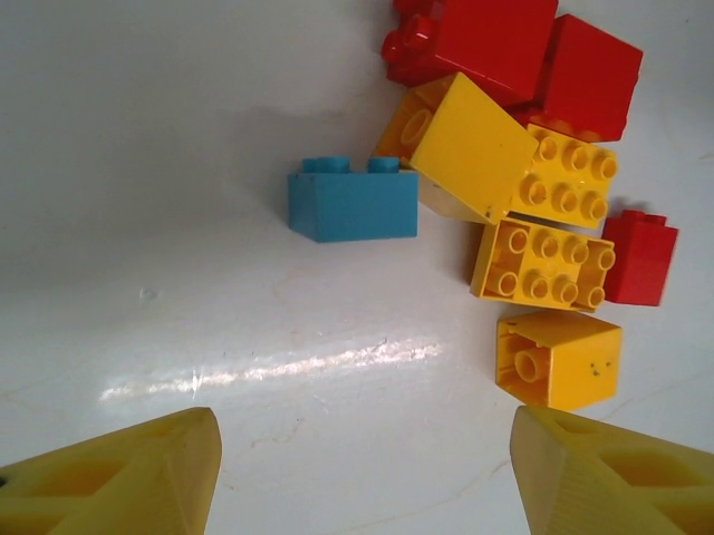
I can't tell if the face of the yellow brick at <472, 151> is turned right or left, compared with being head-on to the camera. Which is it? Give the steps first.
Normal (right, down, forward): x=0.36, y=0.20, z=-0.91
Result: Right.
